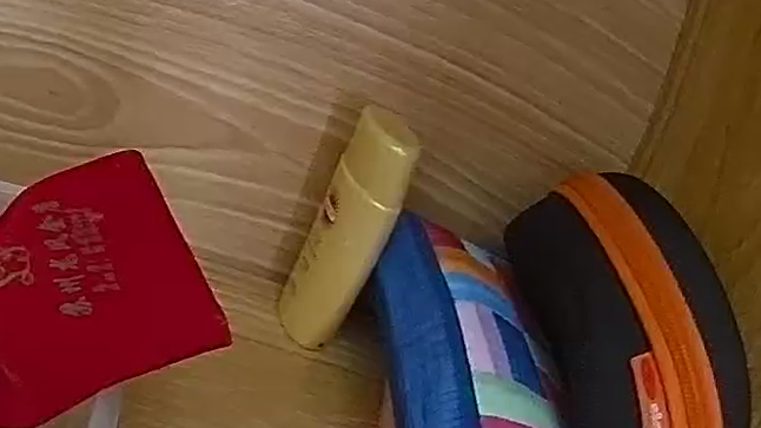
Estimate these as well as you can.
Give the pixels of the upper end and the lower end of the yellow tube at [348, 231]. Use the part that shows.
[396, 117] and [292, 342]
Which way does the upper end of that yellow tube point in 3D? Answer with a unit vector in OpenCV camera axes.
[0.43, -0.80, -0.42]
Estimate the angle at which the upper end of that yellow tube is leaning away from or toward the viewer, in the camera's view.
28 deg toward
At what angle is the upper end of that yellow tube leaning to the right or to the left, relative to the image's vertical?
25 deg right
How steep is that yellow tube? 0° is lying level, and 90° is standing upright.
88 deg
